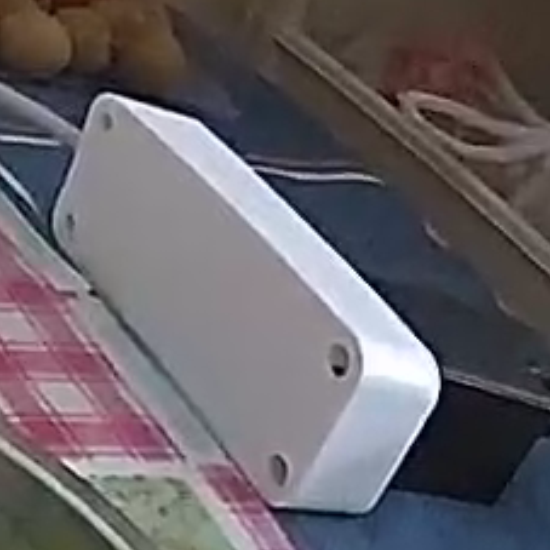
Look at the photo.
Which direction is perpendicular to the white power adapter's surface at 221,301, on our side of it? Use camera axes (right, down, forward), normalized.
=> x=-0.69, y=-0.15, z=-0.71
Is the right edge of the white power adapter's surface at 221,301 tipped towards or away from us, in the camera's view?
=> towards us
